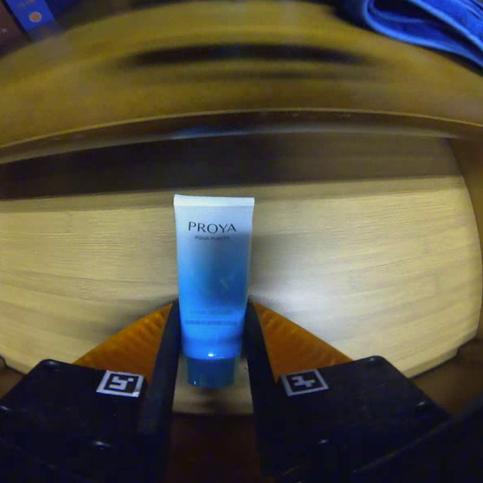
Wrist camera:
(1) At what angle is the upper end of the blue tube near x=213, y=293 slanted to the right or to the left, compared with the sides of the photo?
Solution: right by 3 degrees
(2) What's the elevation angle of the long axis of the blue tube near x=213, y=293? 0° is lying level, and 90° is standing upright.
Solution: 15 degrees
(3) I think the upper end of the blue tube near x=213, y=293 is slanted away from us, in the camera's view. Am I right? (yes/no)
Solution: no
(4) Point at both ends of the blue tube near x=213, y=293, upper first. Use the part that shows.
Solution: x=218, y=196 and x=207, y=387
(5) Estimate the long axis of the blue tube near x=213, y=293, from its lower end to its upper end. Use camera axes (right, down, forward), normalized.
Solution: [0.05, -0.99, -0.15]
